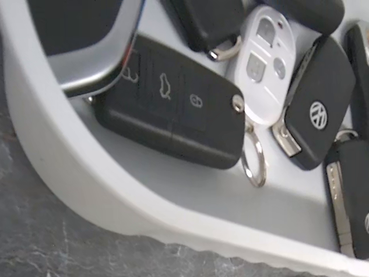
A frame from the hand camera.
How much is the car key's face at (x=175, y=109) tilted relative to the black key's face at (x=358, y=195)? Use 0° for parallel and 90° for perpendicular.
5°

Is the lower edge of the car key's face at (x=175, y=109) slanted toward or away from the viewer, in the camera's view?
toward

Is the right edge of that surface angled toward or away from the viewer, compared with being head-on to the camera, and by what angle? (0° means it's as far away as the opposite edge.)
31° away

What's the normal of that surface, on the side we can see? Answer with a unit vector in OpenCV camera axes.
[0.50, -0.33, -0.80]

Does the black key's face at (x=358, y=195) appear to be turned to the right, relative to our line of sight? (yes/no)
yes

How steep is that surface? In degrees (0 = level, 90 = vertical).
6°

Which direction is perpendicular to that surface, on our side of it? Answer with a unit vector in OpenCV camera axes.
[0.42, -0.37, -0.83]

